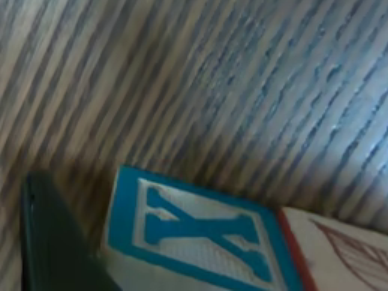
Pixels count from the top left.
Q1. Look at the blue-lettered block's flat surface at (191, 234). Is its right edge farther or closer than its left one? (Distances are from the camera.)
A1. Farther

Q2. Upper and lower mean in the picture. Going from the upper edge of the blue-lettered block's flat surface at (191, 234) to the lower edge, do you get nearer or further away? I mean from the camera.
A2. Nearer

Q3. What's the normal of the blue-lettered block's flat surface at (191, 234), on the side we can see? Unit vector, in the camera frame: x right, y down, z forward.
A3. [0.23, -0.87, -0.43]

